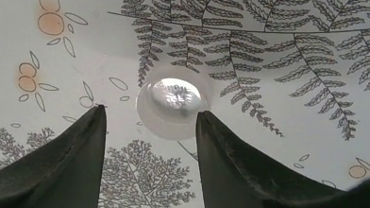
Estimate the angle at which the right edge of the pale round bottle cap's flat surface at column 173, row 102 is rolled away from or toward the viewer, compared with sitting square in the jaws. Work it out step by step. Normal (right, down, forward): x=-0.13, y=0.51, z=-0.85
Line between the fingertips: x=1.00, y=0.00, z=0.08
Result: 11° toward the viewer
